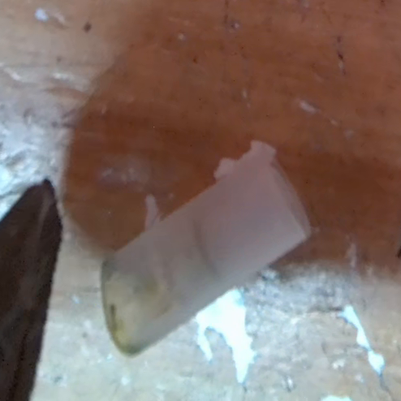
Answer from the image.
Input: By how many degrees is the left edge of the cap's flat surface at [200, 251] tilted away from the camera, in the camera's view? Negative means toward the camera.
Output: 2
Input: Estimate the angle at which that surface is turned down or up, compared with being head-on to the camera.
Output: down by 34°
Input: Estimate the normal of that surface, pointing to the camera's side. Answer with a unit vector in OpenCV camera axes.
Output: (-0.04, 0.50, -0.86)
